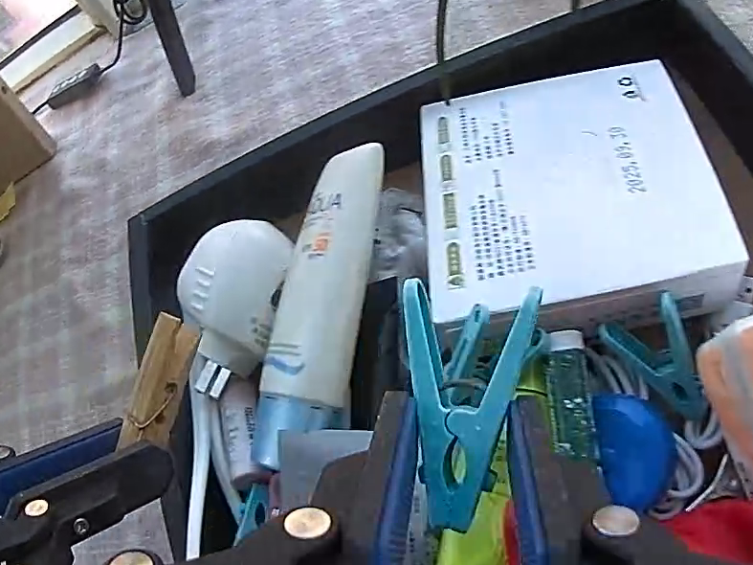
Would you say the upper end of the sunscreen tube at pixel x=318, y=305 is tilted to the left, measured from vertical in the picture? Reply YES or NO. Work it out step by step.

Ends: upper x=361, y=139; lower x=282, y=473
Result: NO

